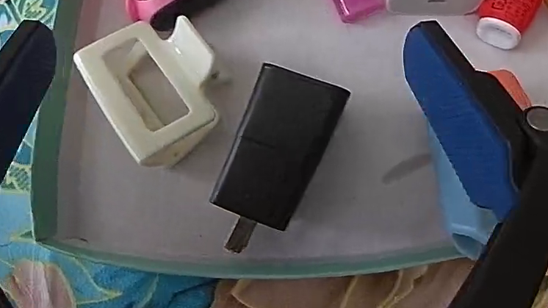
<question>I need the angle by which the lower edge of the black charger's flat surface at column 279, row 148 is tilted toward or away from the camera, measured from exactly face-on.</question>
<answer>Away from the camera by 3 degrees.</answer>
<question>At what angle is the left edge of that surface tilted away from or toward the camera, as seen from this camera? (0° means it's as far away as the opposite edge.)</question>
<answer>Away from the camera by 3 degrees.</answer>
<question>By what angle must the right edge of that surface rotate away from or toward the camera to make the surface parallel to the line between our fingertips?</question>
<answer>Turn it away from the camera by 10 degrees.</answer>
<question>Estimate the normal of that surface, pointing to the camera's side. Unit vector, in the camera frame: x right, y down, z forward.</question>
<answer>x=-0.07, y=0.06, z=-1.00</answer>
